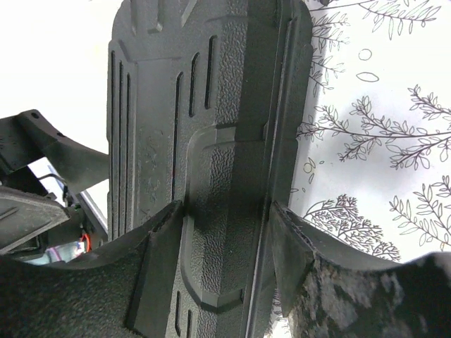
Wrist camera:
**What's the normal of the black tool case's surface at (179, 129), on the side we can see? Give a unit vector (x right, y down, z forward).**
[-0.72, 0.10, -0.69]

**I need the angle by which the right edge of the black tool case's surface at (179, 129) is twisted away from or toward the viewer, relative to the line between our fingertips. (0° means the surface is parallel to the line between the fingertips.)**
45° toward the viewer

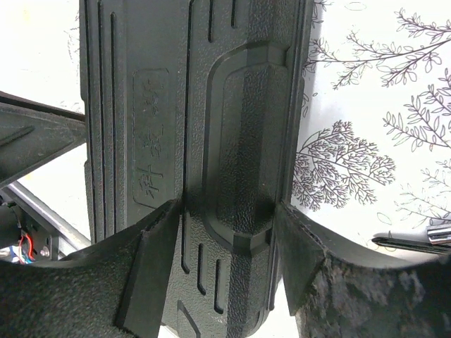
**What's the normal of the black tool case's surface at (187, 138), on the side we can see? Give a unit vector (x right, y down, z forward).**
[-0.52, 0.14, -0.84]

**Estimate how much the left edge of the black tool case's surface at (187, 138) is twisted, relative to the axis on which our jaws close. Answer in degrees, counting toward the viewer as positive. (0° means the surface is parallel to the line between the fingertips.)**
-30

